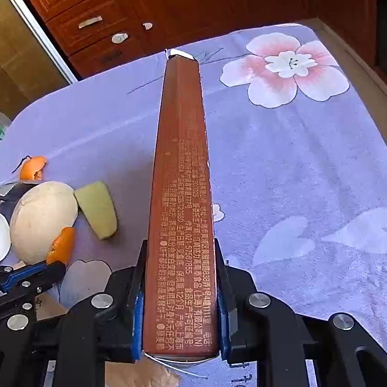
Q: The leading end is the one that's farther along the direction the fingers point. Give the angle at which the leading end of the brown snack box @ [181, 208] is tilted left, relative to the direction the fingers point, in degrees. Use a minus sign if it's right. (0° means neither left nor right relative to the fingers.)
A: -1
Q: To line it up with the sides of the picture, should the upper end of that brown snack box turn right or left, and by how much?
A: Turn it 1 degree left.
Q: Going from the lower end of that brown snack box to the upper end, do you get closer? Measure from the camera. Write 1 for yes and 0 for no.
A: 0
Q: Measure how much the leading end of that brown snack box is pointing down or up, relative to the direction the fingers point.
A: 36 degrees up.
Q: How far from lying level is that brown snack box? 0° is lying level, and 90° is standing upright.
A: 2 degrees.
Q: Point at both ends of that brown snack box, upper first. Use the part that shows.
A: [182, 55] and [179, 360]
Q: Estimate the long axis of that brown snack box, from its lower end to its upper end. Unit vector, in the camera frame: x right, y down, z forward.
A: x=-0.02, y=-0.81, z=0.58
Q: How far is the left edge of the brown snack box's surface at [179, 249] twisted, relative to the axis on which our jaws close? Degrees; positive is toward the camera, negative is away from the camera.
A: 0
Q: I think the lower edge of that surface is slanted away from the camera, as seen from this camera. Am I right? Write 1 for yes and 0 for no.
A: 0
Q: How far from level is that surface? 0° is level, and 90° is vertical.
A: 21 degrees.
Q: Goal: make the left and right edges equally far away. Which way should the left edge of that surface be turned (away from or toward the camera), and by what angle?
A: 0 degrees.
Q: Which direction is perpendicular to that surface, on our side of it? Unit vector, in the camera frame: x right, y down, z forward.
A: x=0.05, y=-0.59, z=-0.81
